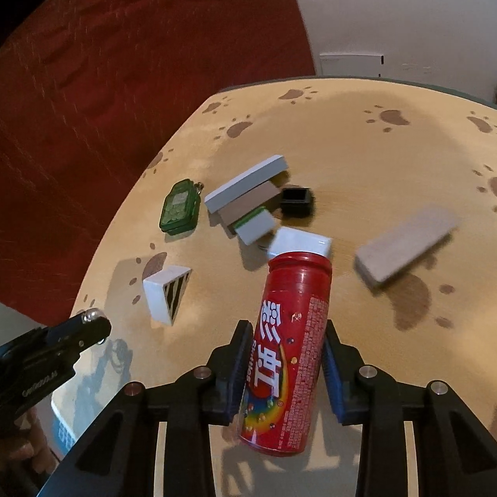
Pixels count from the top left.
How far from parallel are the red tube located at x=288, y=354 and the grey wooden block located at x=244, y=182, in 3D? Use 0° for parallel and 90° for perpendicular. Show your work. Ends: upper x=305, y=252; lower x=269, y=454
Axis, lower to upper (right, down, forward): x=0.22, y=-0.91, z=0.34
Other ends: right x=284, y=158; left x=206, y=207
Other axis, left to right: x=0.84, y=-0.54, z=-0.09
Result: 49°
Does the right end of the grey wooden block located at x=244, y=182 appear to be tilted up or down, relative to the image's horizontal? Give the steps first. Ends: right x=284, y=158; left x=206, y=207
Result: up
